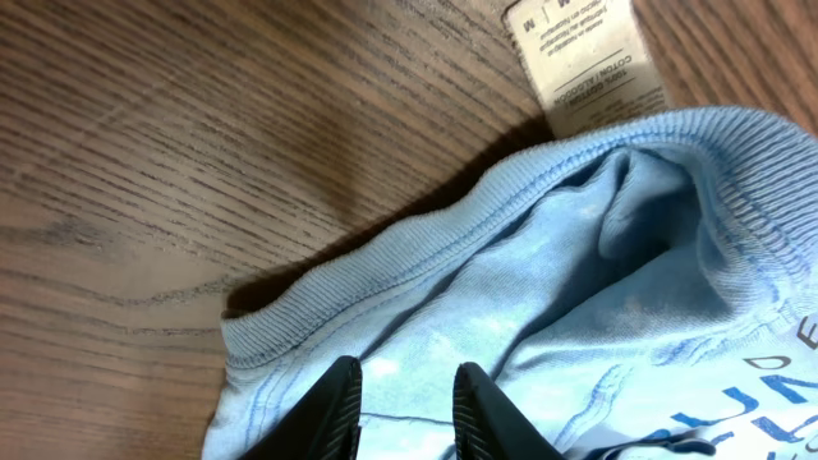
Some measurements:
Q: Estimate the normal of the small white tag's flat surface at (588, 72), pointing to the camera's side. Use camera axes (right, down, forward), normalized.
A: (0.13, 0.55, -0.83)
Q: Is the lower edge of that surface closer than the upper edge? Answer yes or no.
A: No.
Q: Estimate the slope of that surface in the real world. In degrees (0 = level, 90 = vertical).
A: 2°.
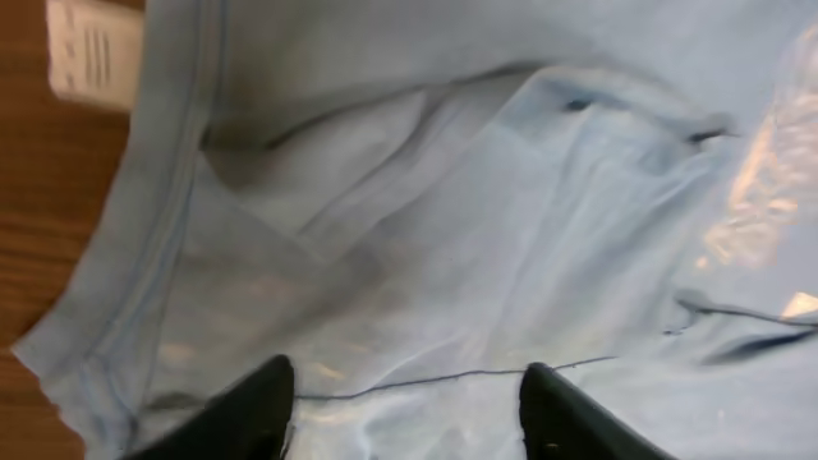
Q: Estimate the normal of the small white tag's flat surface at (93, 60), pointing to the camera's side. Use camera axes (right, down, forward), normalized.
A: (0.18, 0.39, -0.90)
